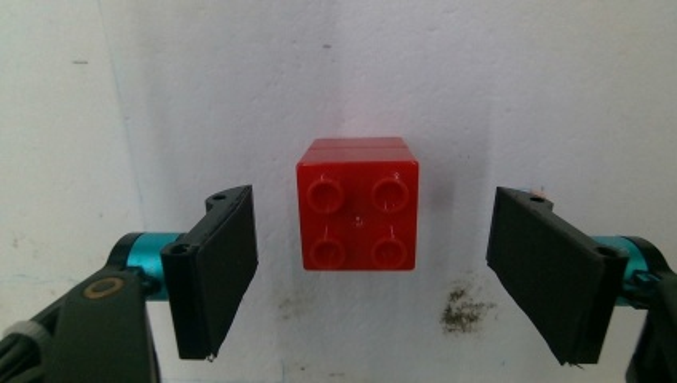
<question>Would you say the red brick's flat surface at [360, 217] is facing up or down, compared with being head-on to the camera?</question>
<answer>Down</answer>
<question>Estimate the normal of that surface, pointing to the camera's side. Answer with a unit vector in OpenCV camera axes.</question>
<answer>[-0.04, 0.27, -0.96]</answer>
